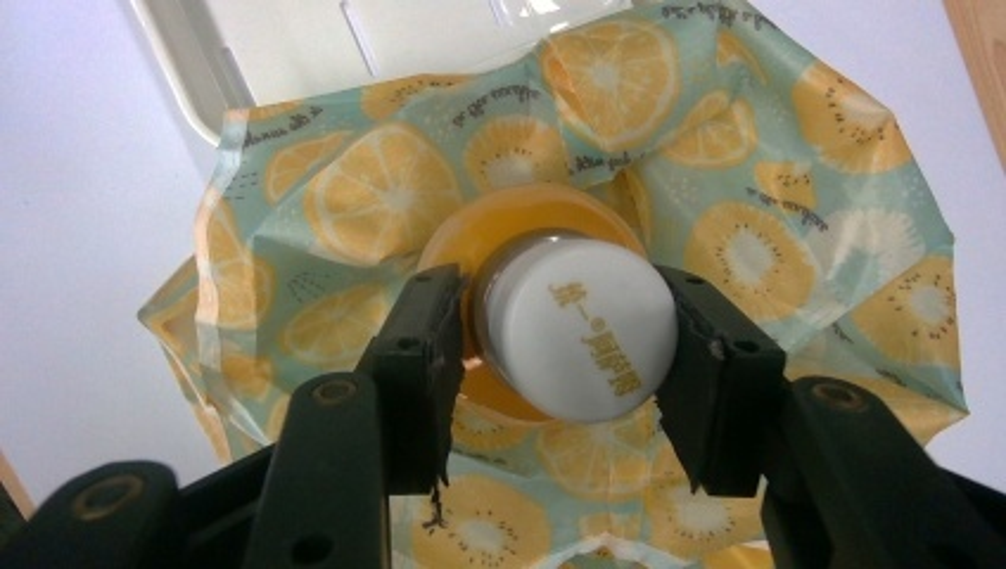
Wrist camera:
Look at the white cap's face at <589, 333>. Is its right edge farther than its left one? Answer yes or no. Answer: Yes
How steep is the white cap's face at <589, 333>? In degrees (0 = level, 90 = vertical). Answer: 5 degrees
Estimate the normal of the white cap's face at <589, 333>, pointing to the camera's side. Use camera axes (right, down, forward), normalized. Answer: (0.10, -0.03, -0.99)
